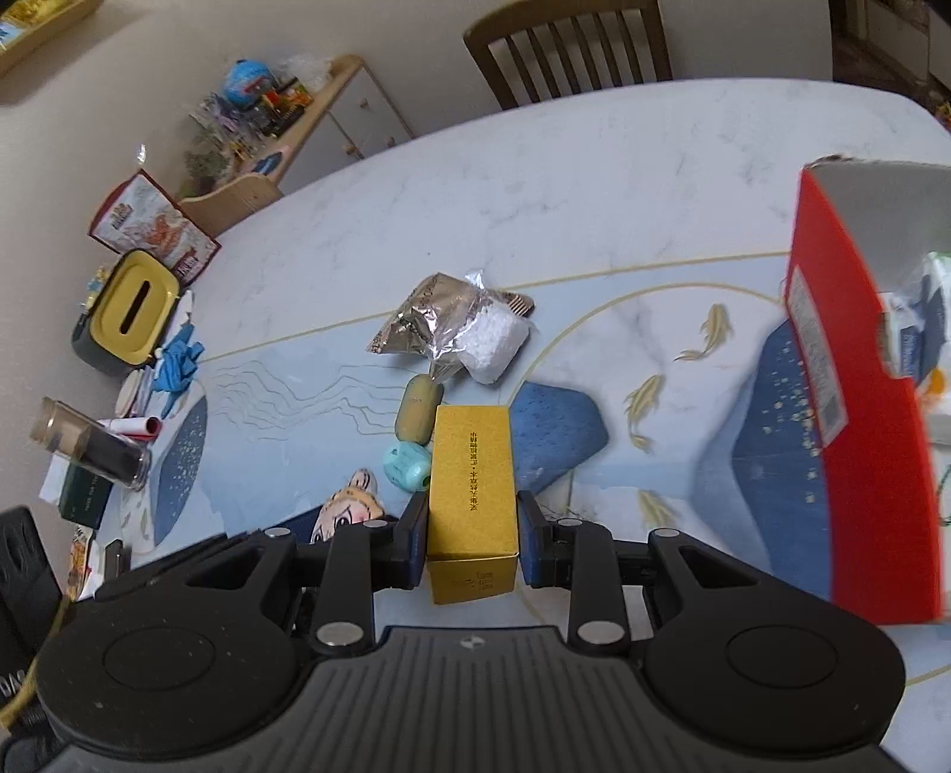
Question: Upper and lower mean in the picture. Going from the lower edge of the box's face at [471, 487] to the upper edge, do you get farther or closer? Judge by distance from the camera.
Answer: Farther.

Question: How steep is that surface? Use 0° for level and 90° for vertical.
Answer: 30°.

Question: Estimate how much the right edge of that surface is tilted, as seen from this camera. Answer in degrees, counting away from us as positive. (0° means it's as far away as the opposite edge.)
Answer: 0

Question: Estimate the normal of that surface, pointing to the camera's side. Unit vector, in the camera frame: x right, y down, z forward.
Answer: [0.00, -0.75, -0.67]

